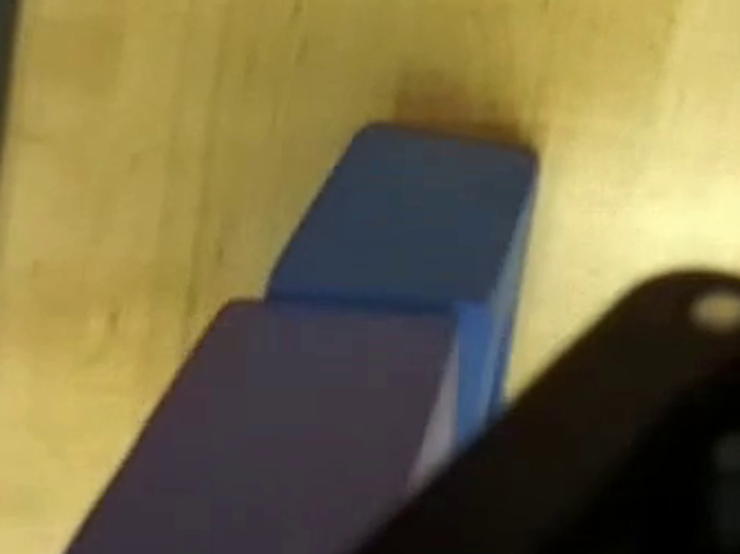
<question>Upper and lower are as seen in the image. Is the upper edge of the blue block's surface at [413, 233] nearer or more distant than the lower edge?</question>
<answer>More distant</answer>
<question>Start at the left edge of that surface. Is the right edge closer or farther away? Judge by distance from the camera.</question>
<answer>Farther away</answer>
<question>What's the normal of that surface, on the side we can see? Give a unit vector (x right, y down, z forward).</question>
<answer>x=0.11, y=-0.90, z=-0.43</answer>
